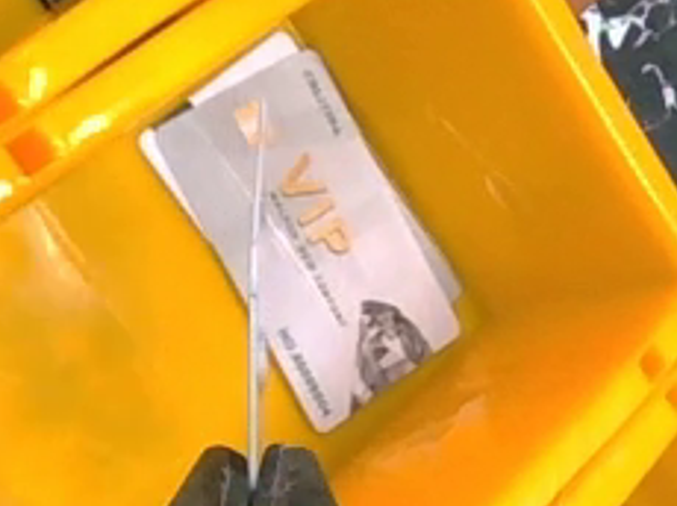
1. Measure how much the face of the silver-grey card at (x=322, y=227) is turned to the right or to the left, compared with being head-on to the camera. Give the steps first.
Normal (right, down, forward): x=0.52, y=-0.16, z=-0.84
Result: right by 31 degrees
